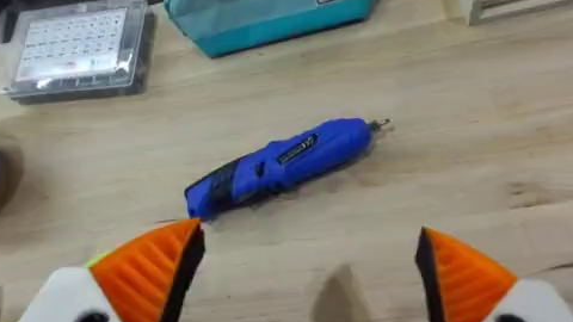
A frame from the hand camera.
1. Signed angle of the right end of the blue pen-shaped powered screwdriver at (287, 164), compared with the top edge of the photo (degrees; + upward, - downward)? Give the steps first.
Ends: right (389, 120); left (186, 207)
Result: 23
